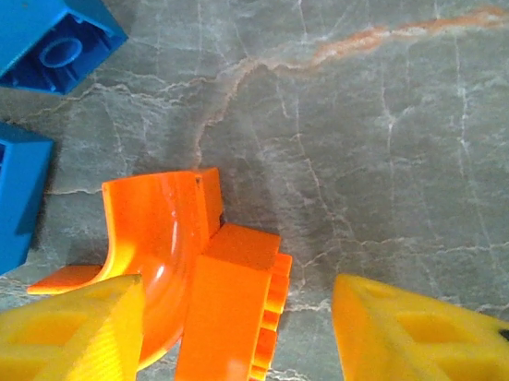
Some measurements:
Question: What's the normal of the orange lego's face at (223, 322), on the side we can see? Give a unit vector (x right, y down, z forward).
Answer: x=-0.16, y=0.11, z=-0.98

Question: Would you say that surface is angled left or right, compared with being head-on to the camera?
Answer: Left

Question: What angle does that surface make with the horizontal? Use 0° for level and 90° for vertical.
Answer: 3°

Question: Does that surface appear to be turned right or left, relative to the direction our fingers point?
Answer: Left

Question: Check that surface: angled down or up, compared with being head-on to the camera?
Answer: Down

